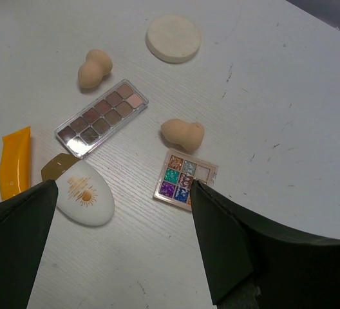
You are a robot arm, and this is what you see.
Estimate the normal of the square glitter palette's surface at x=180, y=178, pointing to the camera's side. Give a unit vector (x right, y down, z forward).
[0.24, -0.34, -0.91]
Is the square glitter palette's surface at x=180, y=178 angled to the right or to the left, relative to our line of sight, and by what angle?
17 deg to the right
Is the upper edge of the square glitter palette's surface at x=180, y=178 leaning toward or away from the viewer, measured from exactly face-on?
Away from the viewer
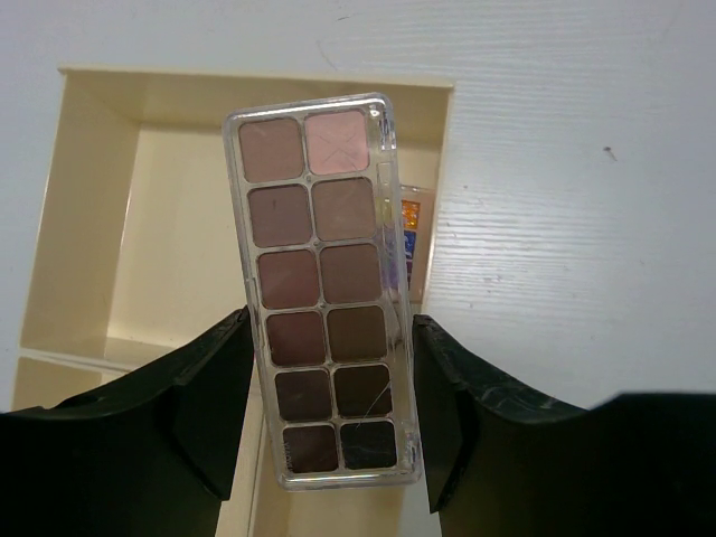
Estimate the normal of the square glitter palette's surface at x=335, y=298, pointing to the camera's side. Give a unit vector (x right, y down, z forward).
[-0.03, 0.17, -0.98]
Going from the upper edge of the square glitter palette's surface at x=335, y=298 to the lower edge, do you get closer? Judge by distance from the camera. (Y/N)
N
